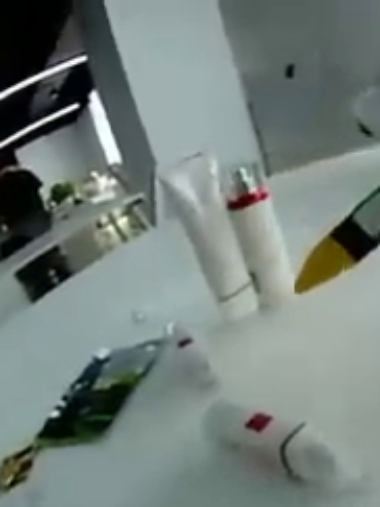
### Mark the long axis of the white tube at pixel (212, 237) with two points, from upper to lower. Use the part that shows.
(183, 159) and (243, 316)

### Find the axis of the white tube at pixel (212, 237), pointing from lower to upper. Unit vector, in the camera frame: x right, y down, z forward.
(-0.39, -0.90, -0.22)

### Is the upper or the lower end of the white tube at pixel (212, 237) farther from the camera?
Lower

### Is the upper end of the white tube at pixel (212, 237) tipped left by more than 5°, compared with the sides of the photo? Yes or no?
Yes

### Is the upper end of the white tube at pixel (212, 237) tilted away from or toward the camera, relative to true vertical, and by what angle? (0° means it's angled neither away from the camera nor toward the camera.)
2° away

